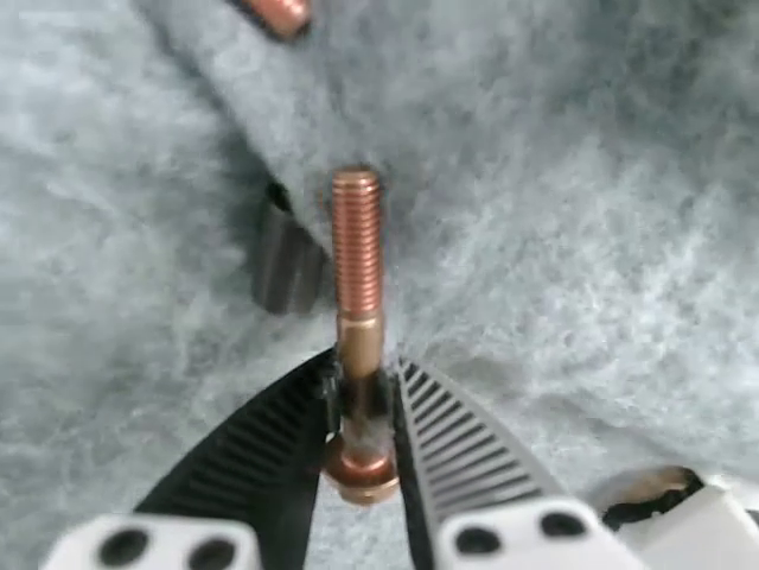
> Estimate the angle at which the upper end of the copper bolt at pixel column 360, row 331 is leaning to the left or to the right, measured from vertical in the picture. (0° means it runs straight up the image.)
to the left by 3 deg
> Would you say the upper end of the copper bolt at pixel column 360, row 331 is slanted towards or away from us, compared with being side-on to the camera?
towards us
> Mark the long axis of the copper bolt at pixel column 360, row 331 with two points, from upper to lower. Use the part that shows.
column 352, row 168 and column 369, row 504
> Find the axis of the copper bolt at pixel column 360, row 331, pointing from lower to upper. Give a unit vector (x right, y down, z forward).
[-0.04, -0.98, -0.20]
